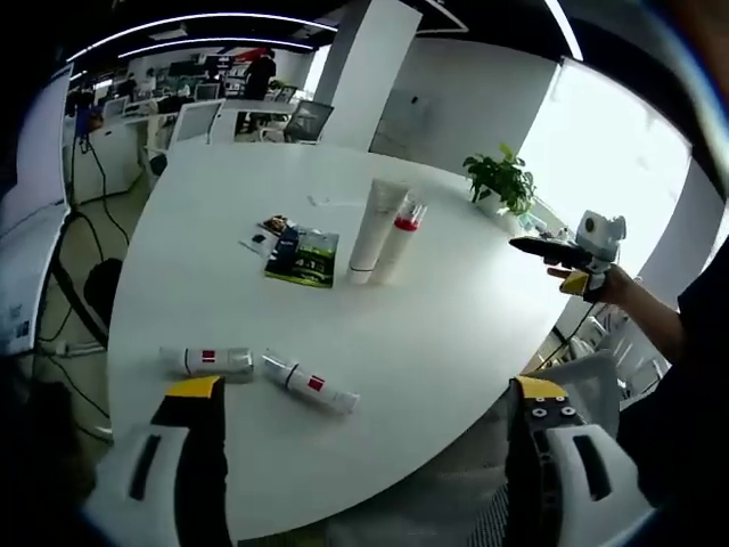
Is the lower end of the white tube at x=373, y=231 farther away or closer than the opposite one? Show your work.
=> Ends: lower x=355, y=283; upper x=393, y=180
Axis, upper to lower (right, down, forward): (-0.28, 0.73, 0.62)
Result: Farther away
